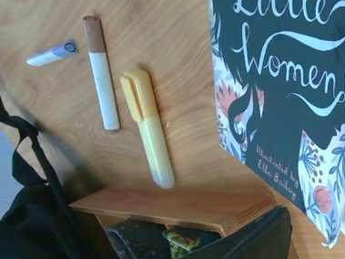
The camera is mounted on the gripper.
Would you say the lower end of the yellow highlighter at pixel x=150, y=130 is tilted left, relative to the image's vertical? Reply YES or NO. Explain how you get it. Ends: lower x=167, y=188; upper x=132, y=69
Result: NO
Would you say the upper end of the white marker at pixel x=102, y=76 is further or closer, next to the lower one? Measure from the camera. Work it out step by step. Ends: upper x=91, y=17; lower x=112, y=131
Axis, lower to upper (right, down, forward): x=-0.04, y=-0.80, z=-0.60
Result: Closer
